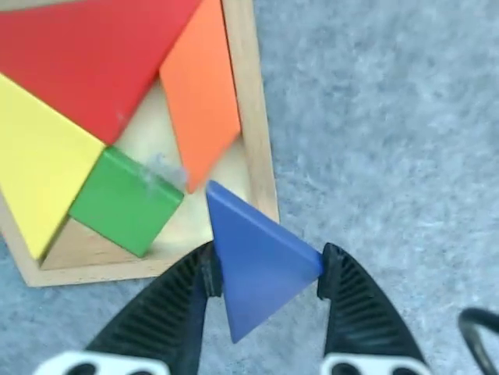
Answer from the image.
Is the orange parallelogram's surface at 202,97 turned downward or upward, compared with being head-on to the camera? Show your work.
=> Normal (right, down, forward): (-0.03, 0.38, -0.92)
Result: downward
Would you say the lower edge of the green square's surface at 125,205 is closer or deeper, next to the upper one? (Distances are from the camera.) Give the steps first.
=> Normal (right, down, forward): (-0.05, 0.38, -0.92)
Result: deeper
